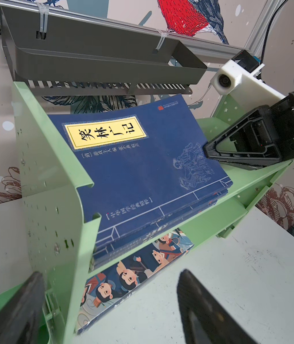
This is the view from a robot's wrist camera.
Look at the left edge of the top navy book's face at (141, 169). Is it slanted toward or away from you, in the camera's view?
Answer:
toward
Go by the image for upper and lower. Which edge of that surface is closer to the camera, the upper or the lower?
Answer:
lower
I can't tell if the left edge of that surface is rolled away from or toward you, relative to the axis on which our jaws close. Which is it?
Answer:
toward
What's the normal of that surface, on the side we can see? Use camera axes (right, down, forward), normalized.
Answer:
x=0.45, y=-0.53, z=-0.72
